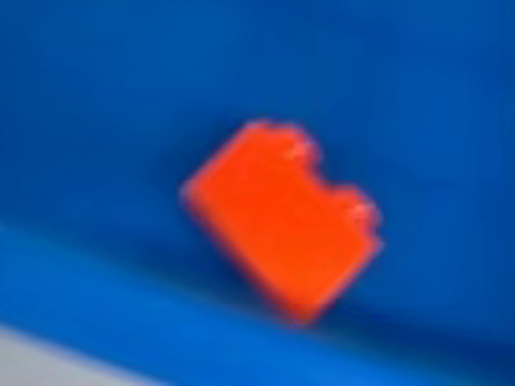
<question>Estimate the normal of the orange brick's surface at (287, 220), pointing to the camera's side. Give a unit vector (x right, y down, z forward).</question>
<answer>(0.06, -0.21, -0.98)</answer>
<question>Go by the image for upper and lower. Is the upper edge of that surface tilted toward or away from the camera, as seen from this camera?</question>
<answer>Away.</answer>
